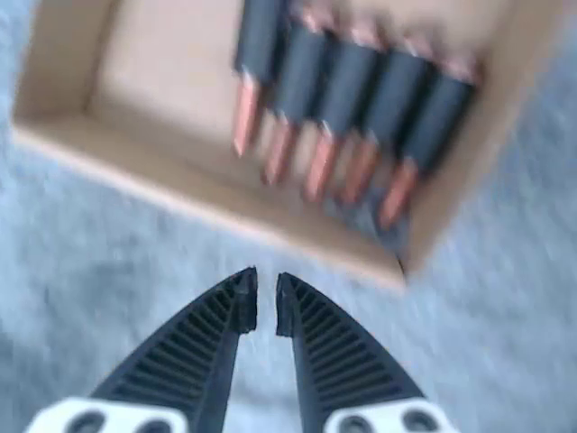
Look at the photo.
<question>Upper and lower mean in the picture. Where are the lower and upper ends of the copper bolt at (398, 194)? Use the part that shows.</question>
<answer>(383, 228) and (413, 159)</answer>
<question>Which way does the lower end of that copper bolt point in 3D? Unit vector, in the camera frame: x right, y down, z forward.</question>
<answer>x=-0.29, y=0.87, z=0.40</answer>
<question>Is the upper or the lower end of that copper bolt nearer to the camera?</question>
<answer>The upper end</answer>
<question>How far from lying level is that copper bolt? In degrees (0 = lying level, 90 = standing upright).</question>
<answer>10 degrees</answer>
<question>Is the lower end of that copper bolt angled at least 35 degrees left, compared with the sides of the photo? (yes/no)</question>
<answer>No</answer>
